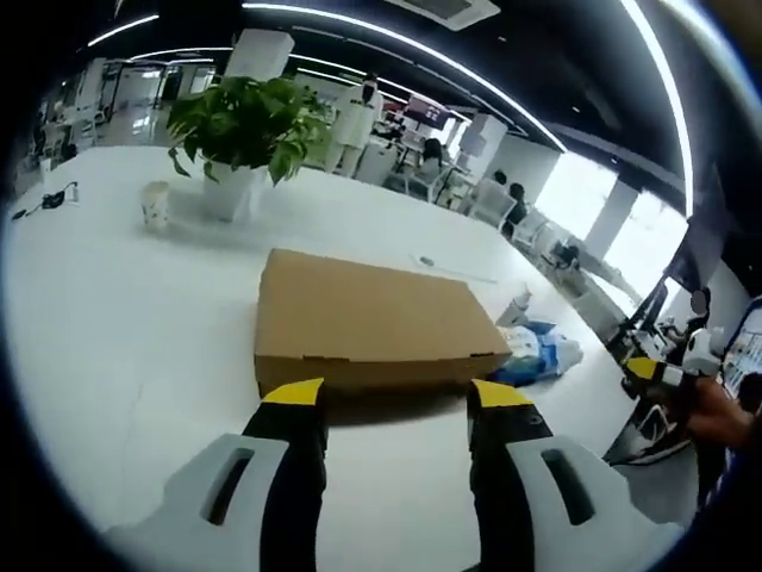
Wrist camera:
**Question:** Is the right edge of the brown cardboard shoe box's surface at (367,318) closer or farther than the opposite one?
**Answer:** farther

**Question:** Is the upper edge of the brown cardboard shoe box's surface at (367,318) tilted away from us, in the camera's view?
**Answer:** yes

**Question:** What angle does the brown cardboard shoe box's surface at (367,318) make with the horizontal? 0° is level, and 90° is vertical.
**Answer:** 1°

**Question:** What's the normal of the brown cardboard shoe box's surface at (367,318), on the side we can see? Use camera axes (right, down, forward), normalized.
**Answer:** (0.33, -0.75, -0.57)

